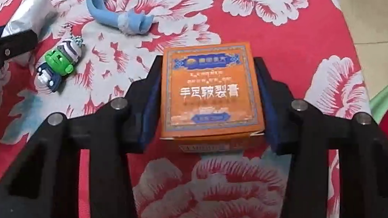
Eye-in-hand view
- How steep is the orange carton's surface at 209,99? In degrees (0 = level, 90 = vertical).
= 2 degrees
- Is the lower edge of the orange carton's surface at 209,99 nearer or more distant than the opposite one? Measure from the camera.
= nearer
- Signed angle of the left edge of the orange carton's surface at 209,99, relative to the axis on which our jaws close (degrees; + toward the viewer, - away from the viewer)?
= -4
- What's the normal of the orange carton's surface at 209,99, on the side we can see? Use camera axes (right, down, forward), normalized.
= x=-0.11, y=-0.33, z=-0.94
